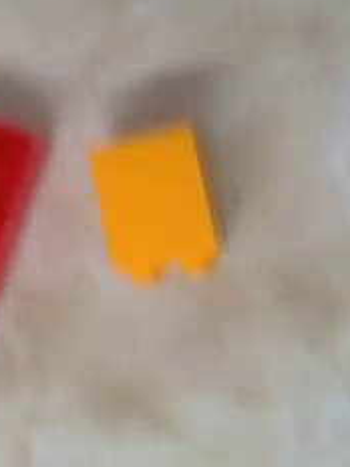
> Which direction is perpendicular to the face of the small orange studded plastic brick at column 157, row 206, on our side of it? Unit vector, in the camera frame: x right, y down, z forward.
[-0.15, 0.06, -0.99]
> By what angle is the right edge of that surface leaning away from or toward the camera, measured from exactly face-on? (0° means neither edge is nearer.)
toward by 10 degrees
